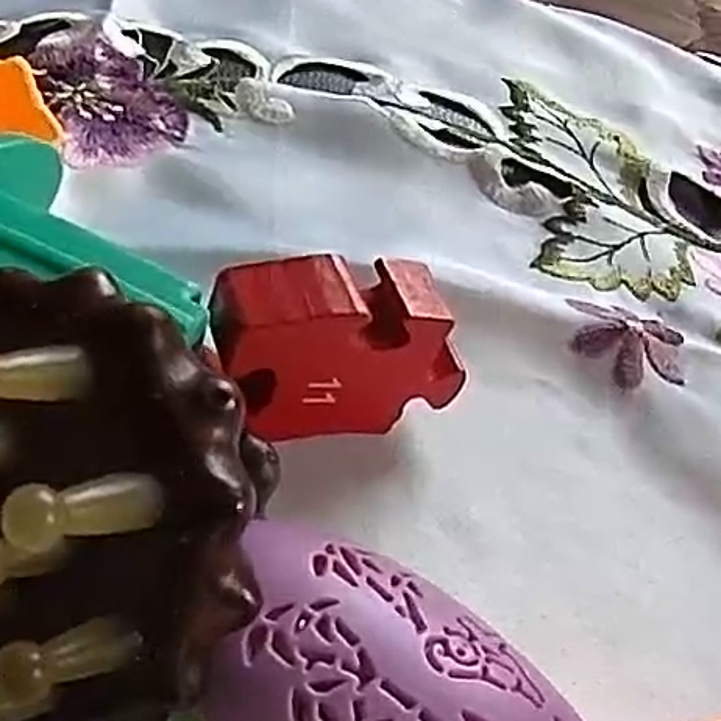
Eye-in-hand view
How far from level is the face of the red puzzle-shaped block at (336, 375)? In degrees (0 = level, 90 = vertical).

87°

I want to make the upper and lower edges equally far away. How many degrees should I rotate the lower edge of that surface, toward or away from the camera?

turn it toward the camera by 46°

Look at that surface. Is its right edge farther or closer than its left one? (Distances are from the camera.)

farther

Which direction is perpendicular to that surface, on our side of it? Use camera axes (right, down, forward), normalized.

x=0.29, y=0.69, z=-0.67

